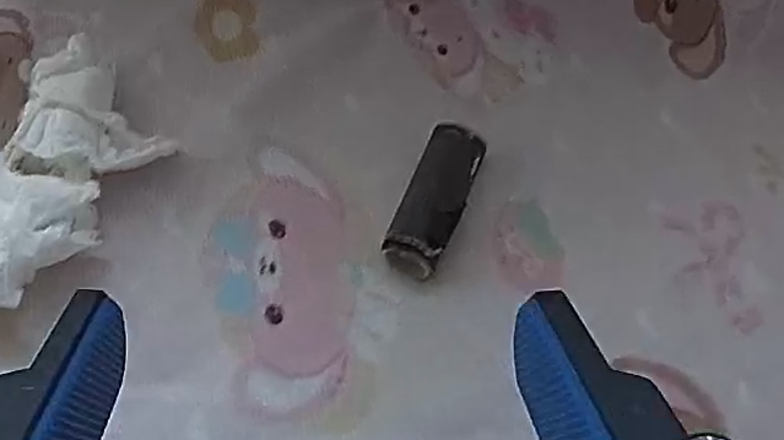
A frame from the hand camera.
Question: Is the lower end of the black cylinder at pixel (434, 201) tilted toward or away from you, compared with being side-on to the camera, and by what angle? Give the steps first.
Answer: Ends: lower (403, 275); upper (463, 126)
Axis, upper to lower (right, down, forward): [-0.34, 0.79, -0.51]
Result: toward by 33°

